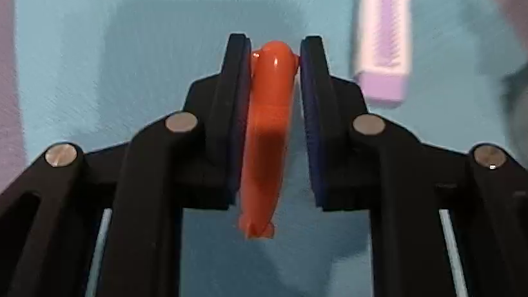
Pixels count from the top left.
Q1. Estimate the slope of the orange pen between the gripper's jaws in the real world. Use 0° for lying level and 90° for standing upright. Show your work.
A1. Ends: upper 278,41; lower 256,238
Axis, lower to upper (right, down, forward): (0.10, -0.97, -0.20)
Up: (0.04, -0.19, -0.98)
Result: 23°.

